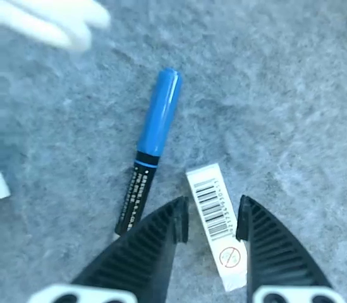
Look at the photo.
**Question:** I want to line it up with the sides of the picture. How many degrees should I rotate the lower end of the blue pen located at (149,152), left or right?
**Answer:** Turn it 16 degrees right

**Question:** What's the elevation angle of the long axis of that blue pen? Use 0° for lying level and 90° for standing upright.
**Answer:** 1 degree

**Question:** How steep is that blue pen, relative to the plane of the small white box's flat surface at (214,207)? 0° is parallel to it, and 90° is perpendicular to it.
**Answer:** 5 degrees

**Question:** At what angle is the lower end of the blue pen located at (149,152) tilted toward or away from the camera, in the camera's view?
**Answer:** 9 degrees away from the camera

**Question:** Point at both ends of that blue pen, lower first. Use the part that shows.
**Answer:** (125,238) and (172,69)

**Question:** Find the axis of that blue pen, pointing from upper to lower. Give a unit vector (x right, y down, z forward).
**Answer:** x=-0.27, y=0.95, z=0.12

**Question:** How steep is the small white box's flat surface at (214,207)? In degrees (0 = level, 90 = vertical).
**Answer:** 4 degrees

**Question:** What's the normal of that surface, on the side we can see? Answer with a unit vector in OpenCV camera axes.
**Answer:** x=-0.04, y=0.02, z=-1.00

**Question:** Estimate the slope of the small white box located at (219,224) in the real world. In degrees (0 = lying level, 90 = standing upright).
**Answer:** 1 degree

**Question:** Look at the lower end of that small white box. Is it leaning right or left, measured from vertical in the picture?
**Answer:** Right

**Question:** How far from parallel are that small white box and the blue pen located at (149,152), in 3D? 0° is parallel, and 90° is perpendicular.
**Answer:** 33 degrees

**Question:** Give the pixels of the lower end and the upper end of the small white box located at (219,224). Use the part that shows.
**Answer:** (238,288) and (202,166)

